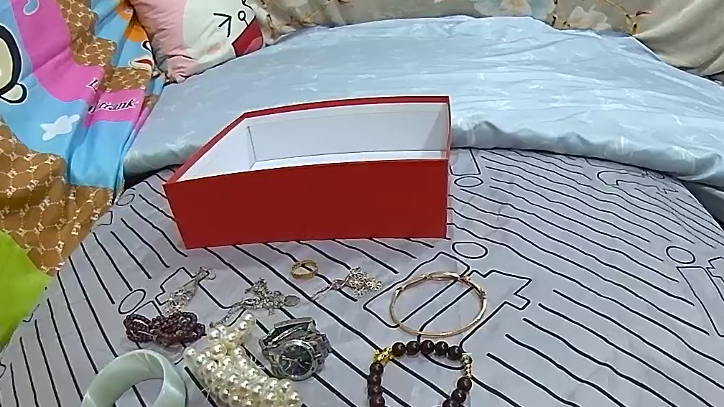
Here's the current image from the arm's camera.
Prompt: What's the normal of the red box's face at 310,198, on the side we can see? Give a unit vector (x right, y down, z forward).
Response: [-0.16, 0.49, -0.86]

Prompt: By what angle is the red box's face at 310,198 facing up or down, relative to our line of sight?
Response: Down by 30 degrees.

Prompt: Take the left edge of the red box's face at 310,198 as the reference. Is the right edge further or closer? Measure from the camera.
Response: Closer.

